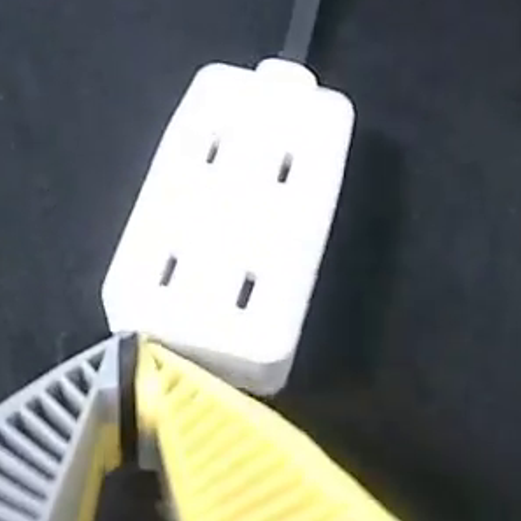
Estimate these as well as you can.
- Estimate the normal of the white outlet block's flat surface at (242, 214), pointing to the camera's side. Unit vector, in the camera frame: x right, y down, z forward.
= x=0.02, y=-0.36, z=-0.93
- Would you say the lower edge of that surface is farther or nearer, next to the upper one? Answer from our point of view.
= Nearer
